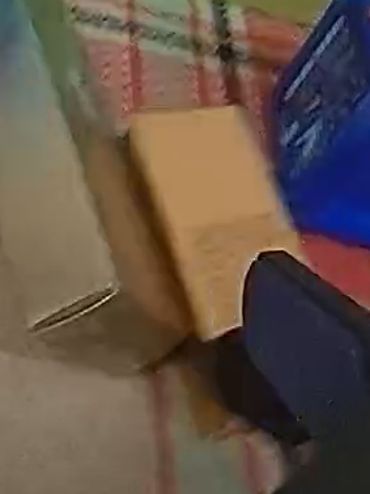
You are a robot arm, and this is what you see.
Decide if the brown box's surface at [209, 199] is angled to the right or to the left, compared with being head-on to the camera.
to the right
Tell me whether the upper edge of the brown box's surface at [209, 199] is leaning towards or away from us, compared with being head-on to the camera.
away from us
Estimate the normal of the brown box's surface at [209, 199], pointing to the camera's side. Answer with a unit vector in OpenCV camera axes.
x=0.37, y=-0.54, z=-0.75
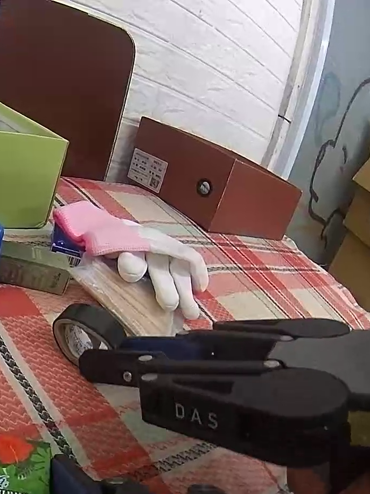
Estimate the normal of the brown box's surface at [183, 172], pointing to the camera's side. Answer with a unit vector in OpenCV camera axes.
x=-0.58, y=0.01, z=-0.82
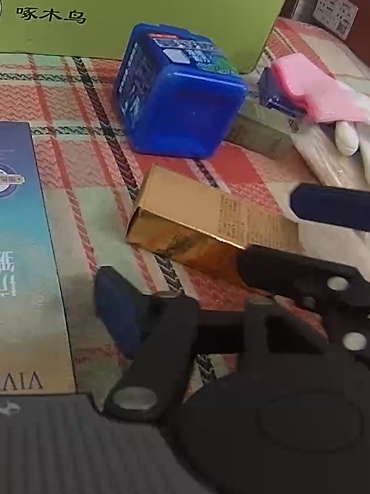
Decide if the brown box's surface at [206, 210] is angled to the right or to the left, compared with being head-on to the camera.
to the right
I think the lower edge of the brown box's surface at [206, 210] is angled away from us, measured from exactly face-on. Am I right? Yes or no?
no
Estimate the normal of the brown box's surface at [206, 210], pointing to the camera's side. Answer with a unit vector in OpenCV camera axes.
x=0.42, y=-0.54, z=-0.73
